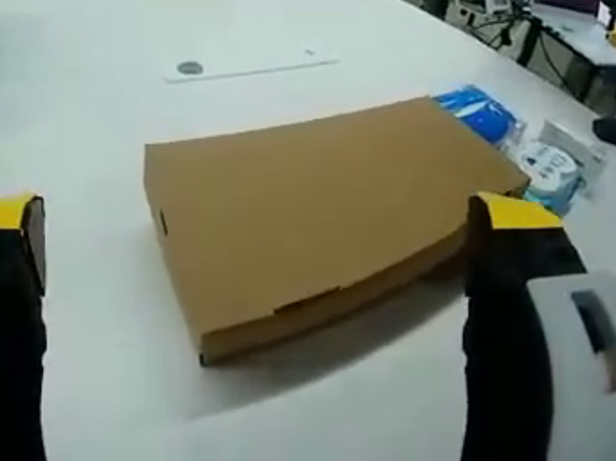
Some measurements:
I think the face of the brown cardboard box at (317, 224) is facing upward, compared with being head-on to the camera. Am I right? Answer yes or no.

yes

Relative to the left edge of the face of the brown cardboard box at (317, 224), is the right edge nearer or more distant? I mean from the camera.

more distant

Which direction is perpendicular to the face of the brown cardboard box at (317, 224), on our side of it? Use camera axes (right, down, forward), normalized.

x=0.20, y=-0.59, z=-0.79

